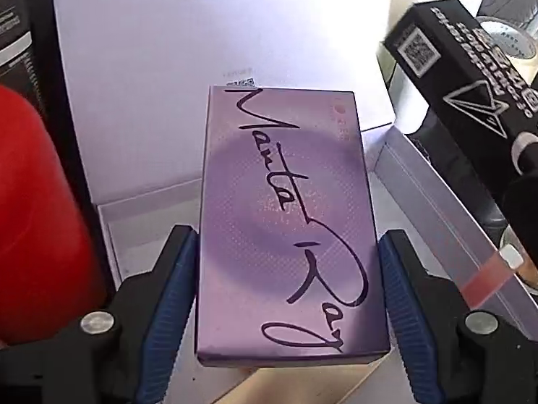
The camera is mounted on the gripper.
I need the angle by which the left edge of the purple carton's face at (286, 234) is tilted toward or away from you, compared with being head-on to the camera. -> 9 degrees toward
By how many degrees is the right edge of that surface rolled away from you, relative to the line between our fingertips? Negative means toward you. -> 7
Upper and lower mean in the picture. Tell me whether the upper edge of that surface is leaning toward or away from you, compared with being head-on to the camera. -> away
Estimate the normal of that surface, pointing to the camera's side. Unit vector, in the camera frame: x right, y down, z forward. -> x=0.11, y=-0.44, z=-0.89
